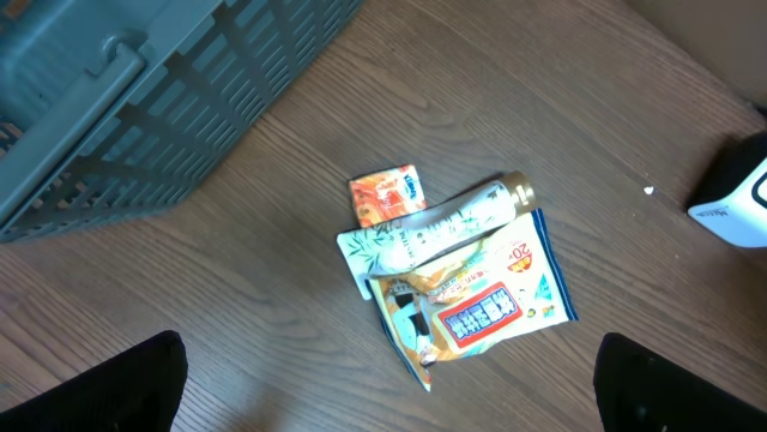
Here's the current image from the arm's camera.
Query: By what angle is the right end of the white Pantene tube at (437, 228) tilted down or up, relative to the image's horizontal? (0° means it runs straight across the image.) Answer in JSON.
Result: {"direction": "up", "degrees": 23}
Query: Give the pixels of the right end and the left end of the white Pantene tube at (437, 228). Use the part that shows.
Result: (531, 188) and (347, 267)
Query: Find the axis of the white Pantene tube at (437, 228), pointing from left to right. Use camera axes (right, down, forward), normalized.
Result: x=0.92, y=-0.40, z=-0.05
